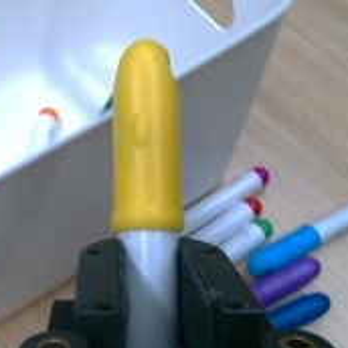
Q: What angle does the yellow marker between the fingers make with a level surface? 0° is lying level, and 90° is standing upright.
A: 16 degrees.
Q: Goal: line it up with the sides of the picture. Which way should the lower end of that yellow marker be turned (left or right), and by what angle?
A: Turn it 1 degree left.
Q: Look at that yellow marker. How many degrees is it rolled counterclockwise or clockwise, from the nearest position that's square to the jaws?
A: 1 degree counterclockwise.
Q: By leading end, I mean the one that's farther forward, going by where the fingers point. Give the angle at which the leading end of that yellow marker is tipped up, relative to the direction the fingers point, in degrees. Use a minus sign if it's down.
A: 66
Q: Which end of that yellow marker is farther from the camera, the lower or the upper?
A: The upper end.
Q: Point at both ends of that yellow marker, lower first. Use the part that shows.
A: (x=149, y=232) and (x=145, y=39)
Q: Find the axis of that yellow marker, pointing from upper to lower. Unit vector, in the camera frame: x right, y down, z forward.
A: [0.03, 0.97, -0.25]
